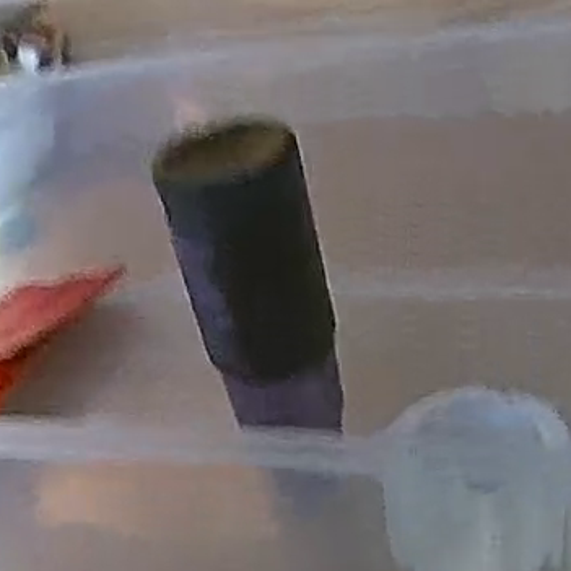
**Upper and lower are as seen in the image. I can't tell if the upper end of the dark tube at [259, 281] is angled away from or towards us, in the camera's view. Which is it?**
towards us

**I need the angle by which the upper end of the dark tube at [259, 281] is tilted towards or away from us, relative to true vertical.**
away from us by 1 deg

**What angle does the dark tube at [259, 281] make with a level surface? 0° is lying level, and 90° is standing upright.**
89 deg

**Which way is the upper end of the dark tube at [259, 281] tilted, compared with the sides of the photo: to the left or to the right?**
to the left

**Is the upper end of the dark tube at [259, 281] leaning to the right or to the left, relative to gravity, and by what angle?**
to the left by 1 deg

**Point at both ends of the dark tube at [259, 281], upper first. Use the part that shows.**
[214, 122] and [304, 441]

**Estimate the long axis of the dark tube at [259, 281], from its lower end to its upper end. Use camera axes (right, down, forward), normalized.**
[-0.22, -0.83, -0.52]

